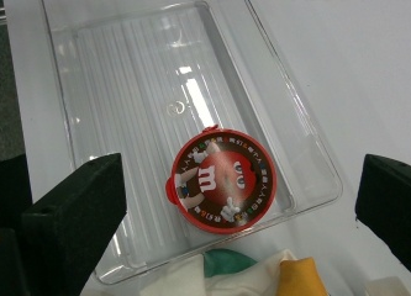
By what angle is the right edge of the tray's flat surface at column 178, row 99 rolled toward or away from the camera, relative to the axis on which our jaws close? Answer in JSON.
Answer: {"direction": "away", "degrees": 4}
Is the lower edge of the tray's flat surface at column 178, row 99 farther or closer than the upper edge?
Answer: closer
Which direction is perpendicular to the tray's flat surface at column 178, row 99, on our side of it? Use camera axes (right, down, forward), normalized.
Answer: [0.05, -0.34, -0.94]
